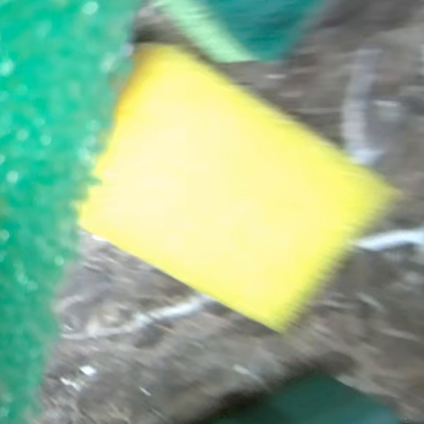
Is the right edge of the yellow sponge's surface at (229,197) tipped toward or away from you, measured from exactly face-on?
away

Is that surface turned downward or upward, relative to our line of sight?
down

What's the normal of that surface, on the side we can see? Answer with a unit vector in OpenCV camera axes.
(0.67, 0.31, -0.67)

